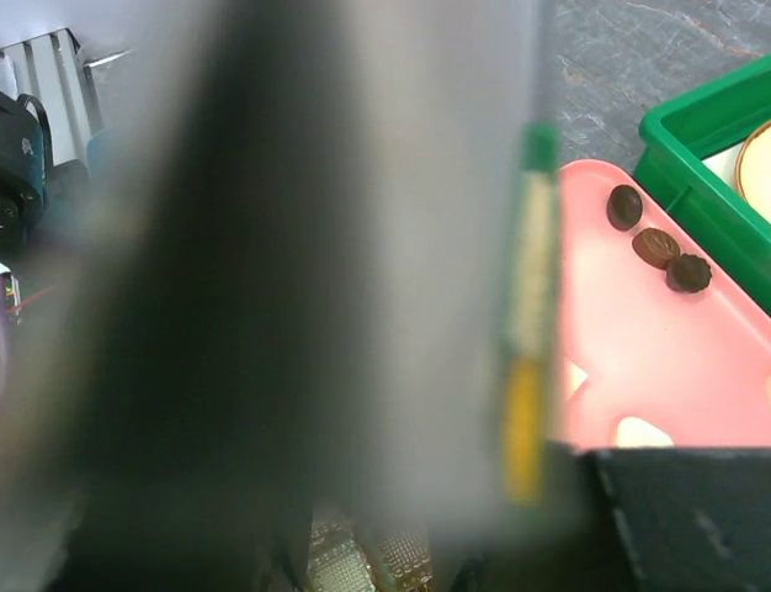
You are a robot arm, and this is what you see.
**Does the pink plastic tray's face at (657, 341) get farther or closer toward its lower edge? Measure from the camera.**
closer

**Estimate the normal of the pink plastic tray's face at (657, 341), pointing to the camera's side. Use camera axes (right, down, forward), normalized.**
(-0.06, -0.43, -0.90)

